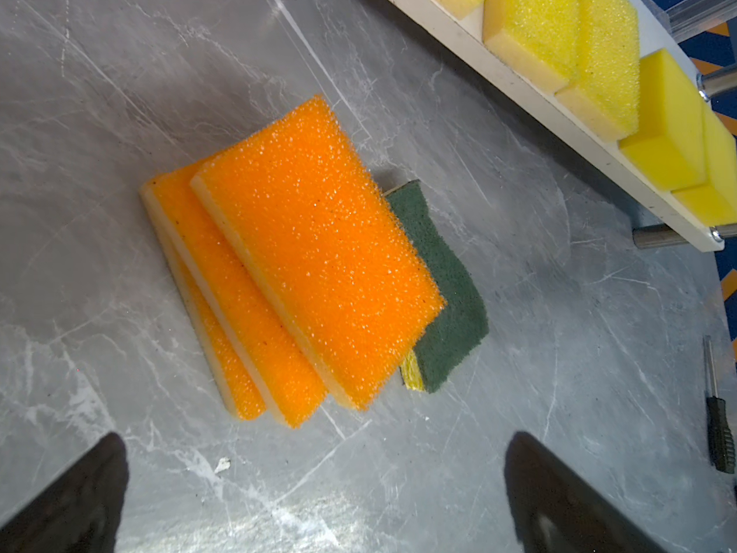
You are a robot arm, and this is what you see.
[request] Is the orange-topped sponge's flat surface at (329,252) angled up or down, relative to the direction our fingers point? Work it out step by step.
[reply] Normal (right, down, forward): [0.57, -0.08, -0.82]
Fingers: [-0.12, -0.54, 0.84]
Result: up
